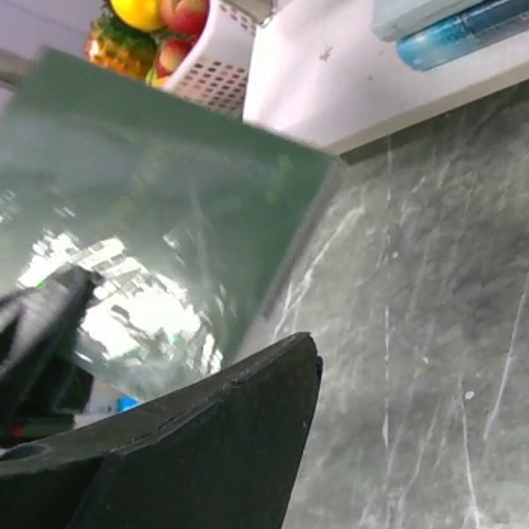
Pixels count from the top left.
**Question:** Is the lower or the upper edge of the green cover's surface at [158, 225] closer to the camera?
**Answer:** lower

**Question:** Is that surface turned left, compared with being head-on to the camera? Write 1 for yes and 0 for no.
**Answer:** 1

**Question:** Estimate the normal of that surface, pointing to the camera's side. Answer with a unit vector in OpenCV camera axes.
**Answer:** x=-0.53, y=-0.22, z=-0.82

